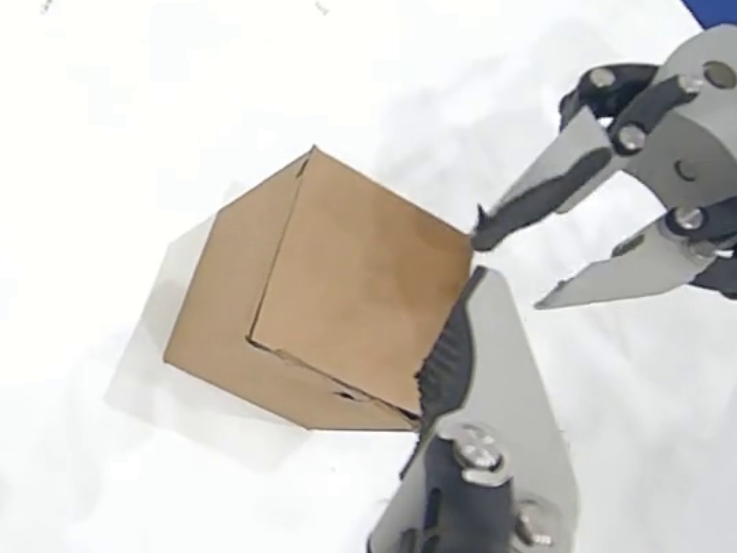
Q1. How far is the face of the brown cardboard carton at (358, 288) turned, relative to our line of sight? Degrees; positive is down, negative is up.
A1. -13

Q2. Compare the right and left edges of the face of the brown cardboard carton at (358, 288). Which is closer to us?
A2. the left edge

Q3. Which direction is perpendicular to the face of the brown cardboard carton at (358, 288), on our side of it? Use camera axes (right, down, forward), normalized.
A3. [0.58, -0.21, -0.79]

